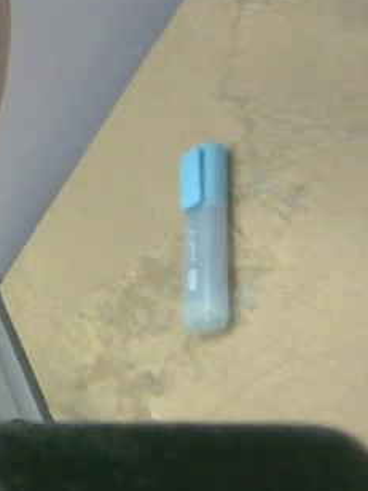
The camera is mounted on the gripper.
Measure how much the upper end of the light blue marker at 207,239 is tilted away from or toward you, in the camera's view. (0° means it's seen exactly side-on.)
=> 28° away from me
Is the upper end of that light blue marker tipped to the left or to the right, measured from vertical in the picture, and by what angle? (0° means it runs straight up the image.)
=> 1° to the left
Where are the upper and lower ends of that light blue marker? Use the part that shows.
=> 205,145 and 208,334
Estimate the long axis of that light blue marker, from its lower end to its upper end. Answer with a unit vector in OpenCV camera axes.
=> x=0.00, y=-0.89, z=0.46
